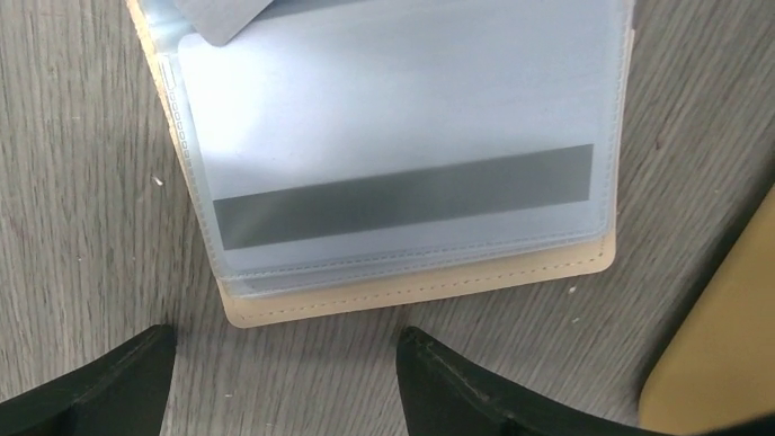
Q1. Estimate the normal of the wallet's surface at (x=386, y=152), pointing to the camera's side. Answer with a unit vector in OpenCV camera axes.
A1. x=0.13, y=0.39, z=-0.91

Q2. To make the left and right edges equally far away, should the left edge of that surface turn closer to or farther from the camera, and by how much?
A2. Turn it farther from the camera by 8°

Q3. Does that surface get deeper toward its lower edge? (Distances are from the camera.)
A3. Yes

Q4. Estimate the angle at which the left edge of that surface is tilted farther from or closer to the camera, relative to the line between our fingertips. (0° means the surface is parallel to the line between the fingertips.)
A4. Farther by 3°

